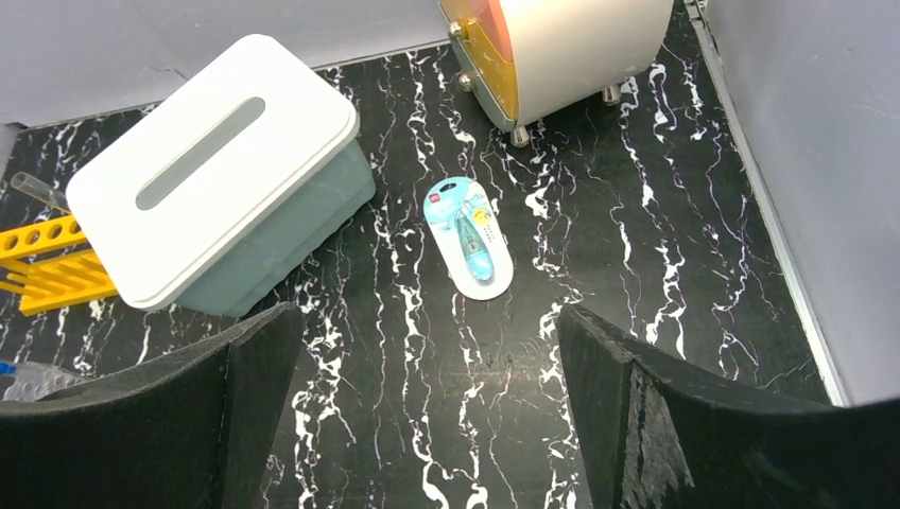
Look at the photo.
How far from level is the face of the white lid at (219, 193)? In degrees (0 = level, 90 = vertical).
0 degrees
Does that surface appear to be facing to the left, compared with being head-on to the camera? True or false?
true
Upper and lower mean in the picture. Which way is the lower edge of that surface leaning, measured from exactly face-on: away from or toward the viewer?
toward the viewer
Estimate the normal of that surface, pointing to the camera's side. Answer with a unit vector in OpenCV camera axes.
[-0.20, -0.38, -0.90]
